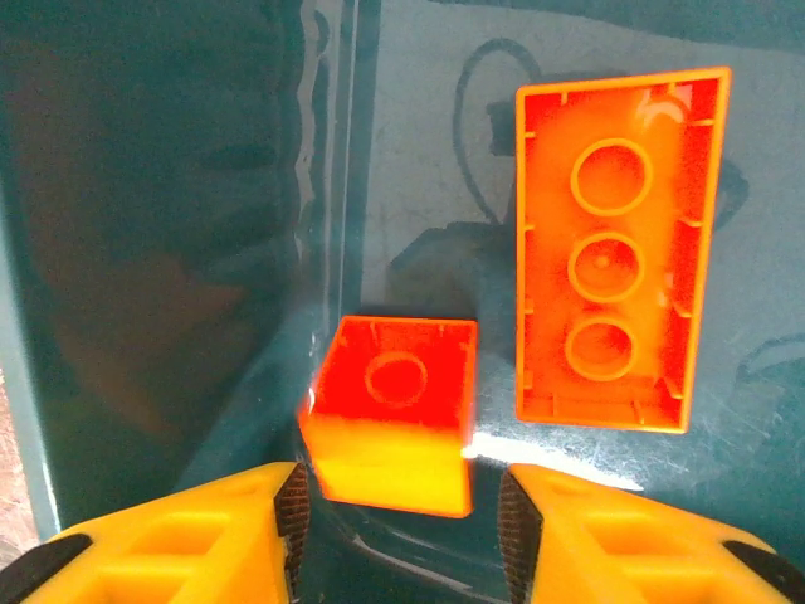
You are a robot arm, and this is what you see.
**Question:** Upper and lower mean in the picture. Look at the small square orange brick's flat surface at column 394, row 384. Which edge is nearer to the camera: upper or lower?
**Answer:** Lower

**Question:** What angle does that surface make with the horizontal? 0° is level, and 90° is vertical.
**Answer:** 54 degrees

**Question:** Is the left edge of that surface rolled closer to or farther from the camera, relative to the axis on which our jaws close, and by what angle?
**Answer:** Farther by 6 degrees

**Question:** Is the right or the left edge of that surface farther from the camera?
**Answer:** Left

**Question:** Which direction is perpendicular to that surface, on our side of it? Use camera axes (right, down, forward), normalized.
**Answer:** (-0.12, -0.59, -0.80)

